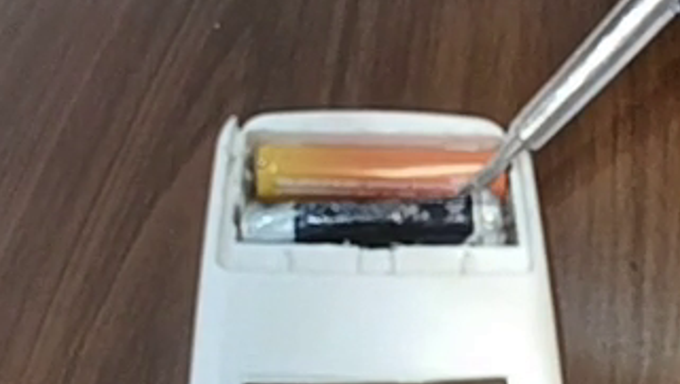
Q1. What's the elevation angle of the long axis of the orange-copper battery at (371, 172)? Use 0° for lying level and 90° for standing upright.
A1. 19 degrees

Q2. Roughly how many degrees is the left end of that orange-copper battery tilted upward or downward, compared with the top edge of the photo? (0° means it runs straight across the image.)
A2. 1 degree up

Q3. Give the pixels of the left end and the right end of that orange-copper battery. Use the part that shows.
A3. (253, 171) and (490, 173)

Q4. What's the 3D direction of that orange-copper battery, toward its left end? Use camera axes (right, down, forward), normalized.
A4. (-1.00, -0.01, 0.02)

